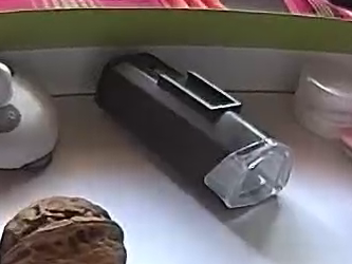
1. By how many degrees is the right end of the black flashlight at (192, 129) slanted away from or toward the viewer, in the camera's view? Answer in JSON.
{"direction": "toward", "degrees": 33}
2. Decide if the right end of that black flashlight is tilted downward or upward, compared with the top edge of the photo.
Down
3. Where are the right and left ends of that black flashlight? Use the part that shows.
(276, 197) and (105, 64)
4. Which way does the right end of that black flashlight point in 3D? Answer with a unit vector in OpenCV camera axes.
[0.65, 0.53, -0.54]
